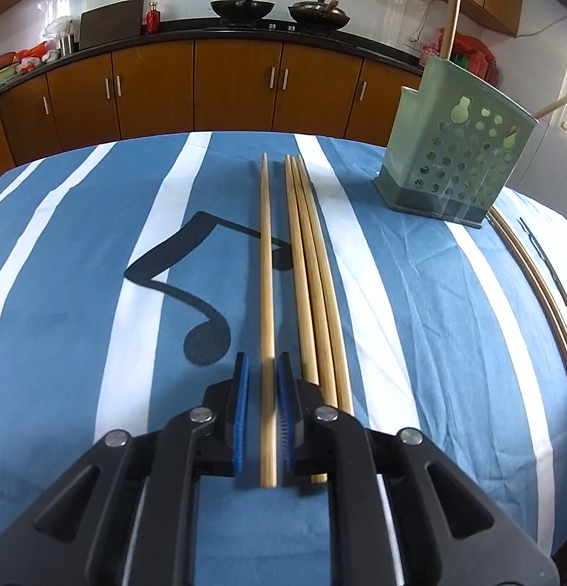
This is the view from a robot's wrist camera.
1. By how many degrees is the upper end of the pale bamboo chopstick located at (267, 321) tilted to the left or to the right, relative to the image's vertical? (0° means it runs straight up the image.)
1 deg to the left.
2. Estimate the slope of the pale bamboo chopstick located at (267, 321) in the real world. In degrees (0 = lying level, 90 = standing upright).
1 deg.
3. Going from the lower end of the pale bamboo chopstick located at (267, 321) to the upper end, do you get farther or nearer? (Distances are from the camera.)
Farther.
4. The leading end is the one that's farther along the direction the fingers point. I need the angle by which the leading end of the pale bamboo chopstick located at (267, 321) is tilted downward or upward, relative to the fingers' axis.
39 deg upward.
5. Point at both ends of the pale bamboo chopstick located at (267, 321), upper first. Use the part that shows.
(264, 153) and (269, 487)
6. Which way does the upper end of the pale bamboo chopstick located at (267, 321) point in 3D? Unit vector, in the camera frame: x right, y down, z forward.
[-0.05, -0.81, 0.58]
